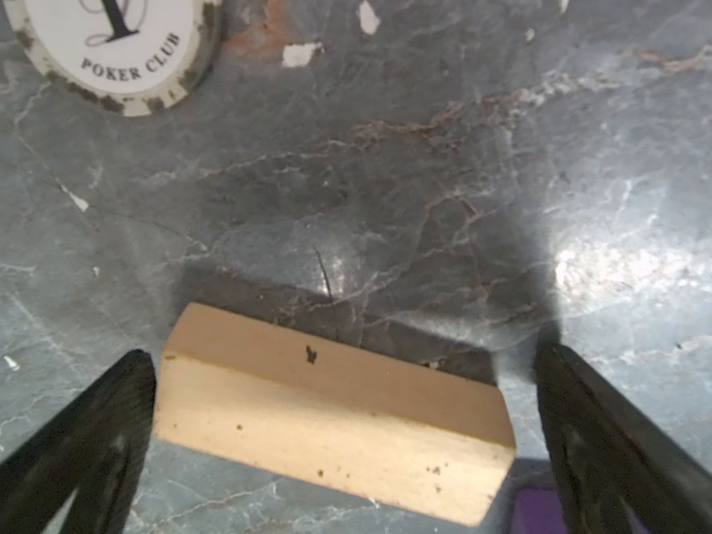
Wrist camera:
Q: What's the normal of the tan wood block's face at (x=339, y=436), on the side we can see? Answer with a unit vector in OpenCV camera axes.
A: x=-0.06, y=0.57, z=-0.82
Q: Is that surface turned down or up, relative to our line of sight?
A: Down
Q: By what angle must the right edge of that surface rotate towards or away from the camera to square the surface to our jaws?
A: Turn it away from the camera by 5 degrees
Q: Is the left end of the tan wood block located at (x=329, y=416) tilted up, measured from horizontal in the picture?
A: Yep
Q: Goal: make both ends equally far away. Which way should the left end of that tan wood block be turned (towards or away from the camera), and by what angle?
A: Turn it away from the camera by 8 degrees
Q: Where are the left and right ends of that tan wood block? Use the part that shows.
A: (x=159, y=360) and (x=514, y=478)
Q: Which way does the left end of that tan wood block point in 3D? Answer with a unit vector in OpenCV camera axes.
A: x=-0.95, y=-0.29, z=-0.11
